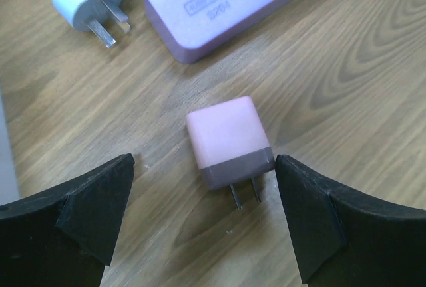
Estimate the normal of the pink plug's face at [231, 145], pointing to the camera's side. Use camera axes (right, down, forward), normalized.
(0.08, -0.10, -0.99)
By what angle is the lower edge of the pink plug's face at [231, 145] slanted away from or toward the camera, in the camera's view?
6° toward the camera.
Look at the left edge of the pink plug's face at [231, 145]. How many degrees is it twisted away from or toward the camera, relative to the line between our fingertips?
5° toward the camera.
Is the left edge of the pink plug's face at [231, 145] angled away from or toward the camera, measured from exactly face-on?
Toward the camera.
